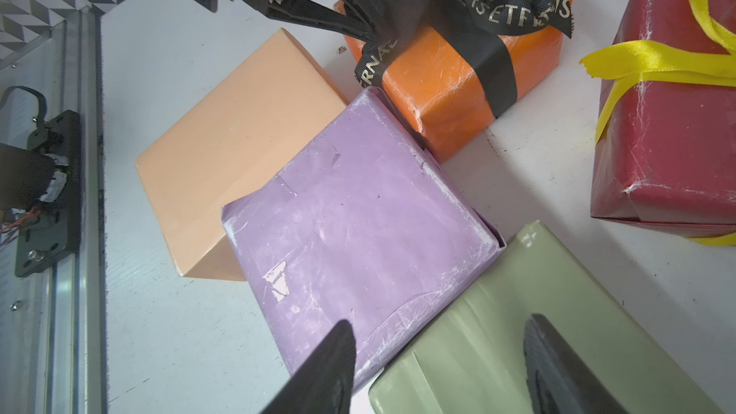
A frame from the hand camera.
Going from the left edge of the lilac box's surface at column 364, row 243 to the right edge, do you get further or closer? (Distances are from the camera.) closer
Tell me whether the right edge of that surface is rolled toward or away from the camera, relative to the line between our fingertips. toward
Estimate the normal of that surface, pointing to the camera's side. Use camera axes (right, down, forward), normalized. [-0.32, -0.21, -0.92]
